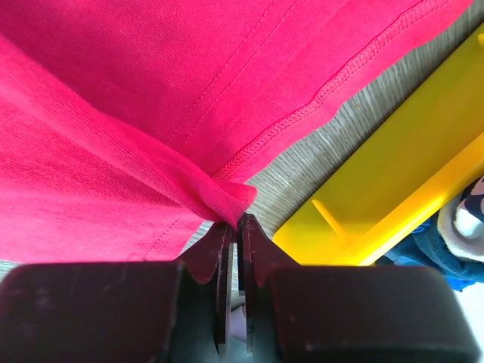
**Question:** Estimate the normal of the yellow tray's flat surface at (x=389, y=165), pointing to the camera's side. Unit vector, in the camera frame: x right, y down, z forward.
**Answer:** x=-0.74, y=-0.34, z=-0.58

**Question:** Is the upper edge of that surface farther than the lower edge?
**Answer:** yes

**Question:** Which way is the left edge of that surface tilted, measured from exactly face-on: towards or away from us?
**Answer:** away

